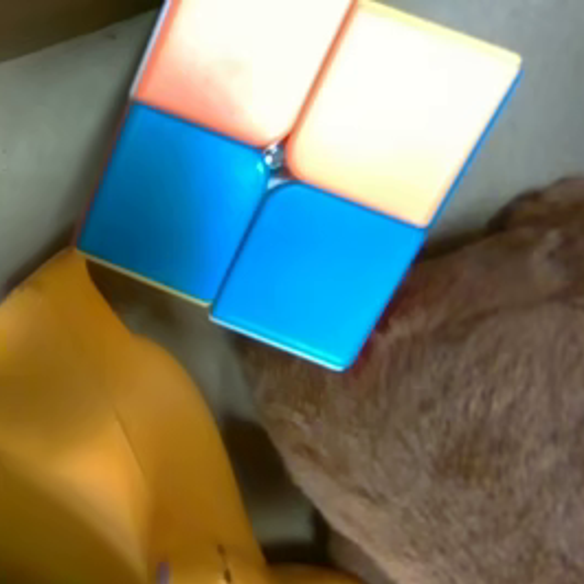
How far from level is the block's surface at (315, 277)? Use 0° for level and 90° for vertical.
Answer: 5°
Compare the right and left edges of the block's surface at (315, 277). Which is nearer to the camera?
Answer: left
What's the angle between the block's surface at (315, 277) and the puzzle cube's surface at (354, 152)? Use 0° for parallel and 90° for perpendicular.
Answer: 2°
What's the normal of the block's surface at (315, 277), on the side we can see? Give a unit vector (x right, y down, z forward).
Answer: (0.17, 0.10, -0.98)
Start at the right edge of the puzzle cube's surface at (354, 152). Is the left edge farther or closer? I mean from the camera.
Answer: closer
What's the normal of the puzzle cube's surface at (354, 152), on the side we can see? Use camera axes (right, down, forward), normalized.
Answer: (0.20, 0.11, -0.97)
